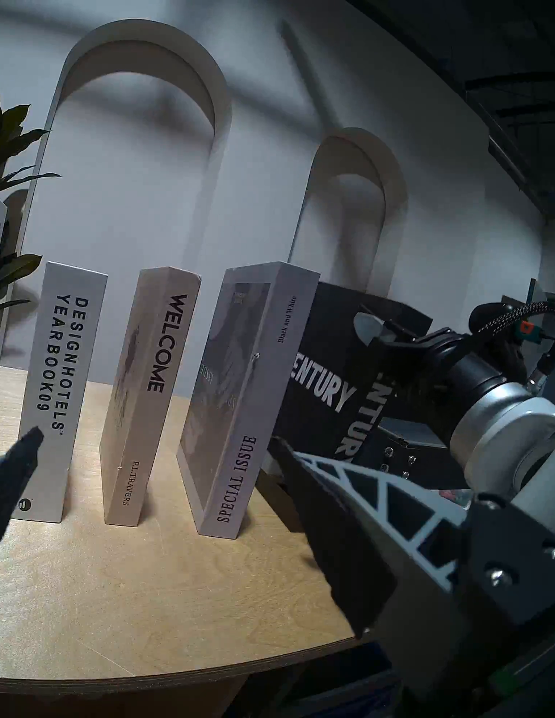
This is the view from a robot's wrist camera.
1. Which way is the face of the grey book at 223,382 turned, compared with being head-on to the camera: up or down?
up
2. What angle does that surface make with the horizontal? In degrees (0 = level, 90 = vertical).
89 degrees
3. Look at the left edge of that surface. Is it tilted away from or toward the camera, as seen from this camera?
away
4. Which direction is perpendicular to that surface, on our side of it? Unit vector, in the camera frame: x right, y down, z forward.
(-0.87, -0.21, -0.44)
